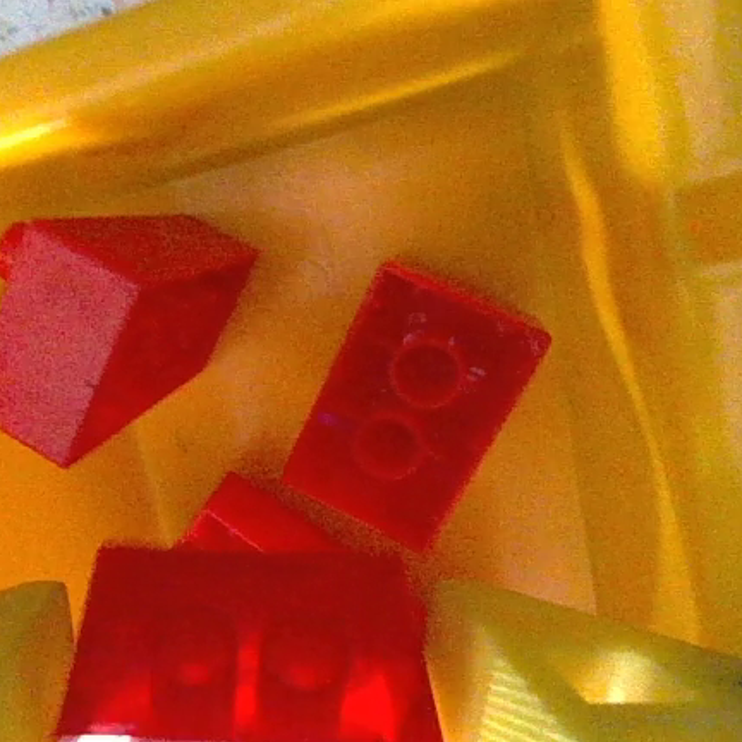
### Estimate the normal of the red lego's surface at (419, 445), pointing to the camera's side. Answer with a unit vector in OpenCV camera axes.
(-0.13, 0.22, -0.97)

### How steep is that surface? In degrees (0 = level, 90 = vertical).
1°

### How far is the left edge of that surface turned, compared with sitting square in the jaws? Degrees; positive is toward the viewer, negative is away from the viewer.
-18

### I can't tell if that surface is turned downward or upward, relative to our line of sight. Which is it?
downward

